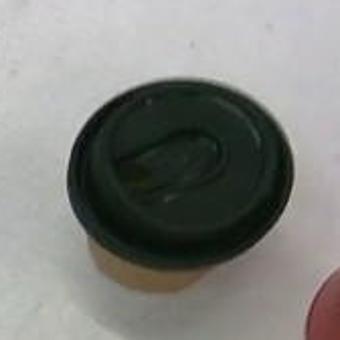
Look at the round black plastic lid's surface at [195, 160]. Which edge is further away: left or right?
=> the right edge
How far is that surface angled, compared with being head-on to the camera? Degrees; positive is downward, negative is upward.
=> -26
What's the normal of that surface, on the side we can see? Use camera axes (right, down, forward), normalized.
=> x=0.18, y=-0.42, z=-0.89
